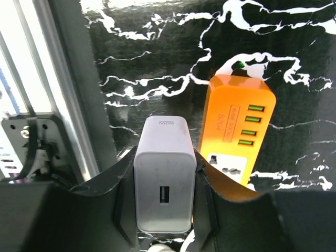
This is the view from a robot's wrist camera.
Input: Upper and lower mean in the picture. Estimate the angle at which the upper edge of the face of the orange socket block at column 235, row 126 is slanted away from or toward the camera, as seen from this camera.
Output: toward by 27 degrees
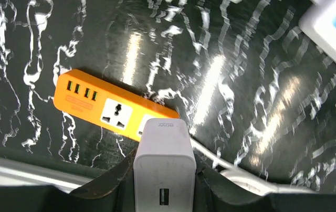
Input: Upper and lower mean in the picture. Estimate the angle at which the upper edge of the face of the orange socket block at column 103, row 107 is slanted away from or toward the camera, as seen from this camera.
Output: toward by 20 degrees
